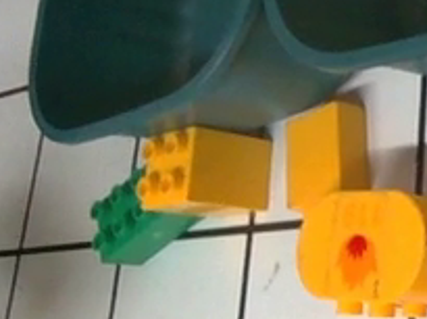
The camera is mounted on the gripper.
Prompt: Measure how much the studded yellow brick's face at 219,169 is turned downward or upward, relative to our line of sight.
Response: 3 degrees upward

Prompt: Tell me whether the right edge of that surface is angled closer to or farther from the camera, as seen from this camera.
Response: farther from the camera

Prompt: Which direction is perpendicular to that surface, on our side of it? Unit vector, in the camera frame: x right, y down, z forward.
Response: [0.53, -0.06, -0.85]

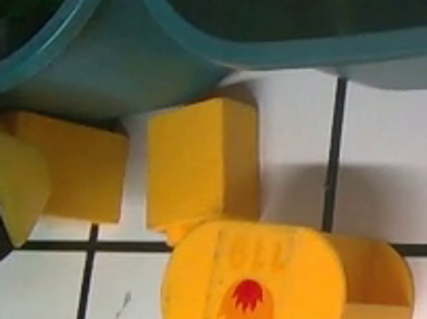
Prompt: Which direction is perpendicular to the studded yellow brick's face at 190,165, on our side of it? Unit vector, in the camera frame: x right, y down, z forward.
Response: [-0.71, -0.19, -0.68]

